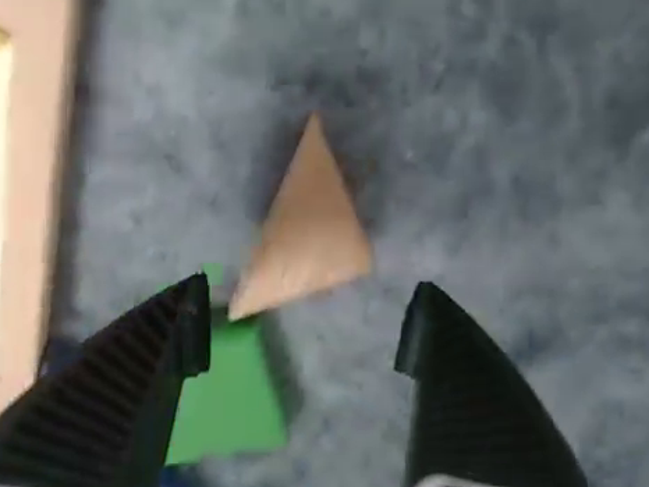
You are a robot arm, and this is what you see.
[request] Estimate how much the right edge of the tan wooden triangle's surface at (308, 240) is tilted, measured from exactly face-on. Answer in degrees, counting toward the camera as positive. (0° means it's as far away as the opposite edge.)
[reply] 2
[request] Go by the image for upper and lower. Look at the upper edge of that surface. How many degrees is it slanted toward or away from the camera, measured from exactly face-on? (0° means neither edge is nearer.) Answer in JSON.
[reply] {"direction": "toward", "degrees": 26}
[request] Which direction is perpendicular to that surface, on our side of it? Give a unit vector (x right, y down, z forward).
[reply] [-0.01, 0.44, -0.90]
